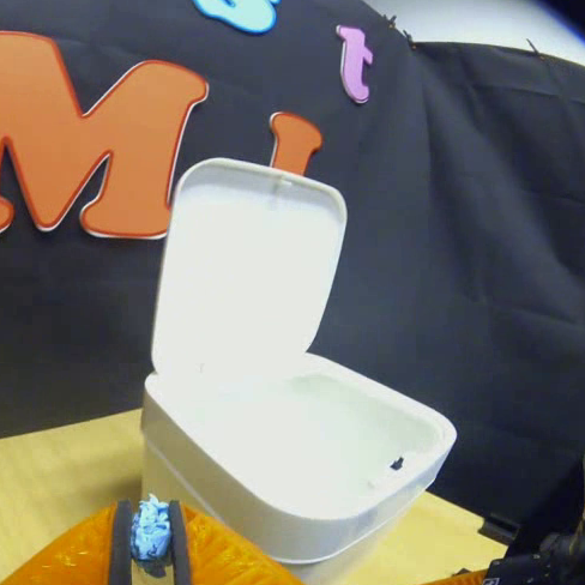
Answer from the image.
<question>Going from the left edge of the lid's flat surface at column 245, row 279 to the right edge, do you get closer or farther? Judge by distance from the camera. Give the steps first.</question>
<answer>Normal (right, down, forward): (0.69, 0.29, -0.66)
Result: farther</answer>
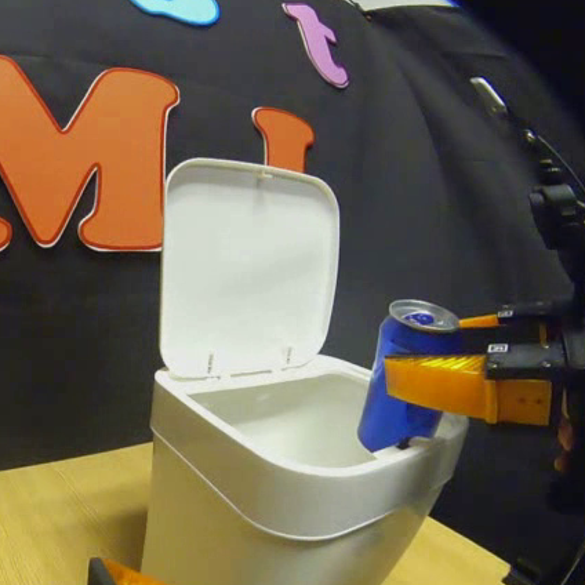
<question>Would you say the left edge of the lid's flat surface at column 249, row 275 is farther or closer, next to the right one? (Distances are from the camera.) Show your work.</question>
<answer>Normal (right, down, forward): (0.67, 0.17, -0.72)
Result: closer</answer>
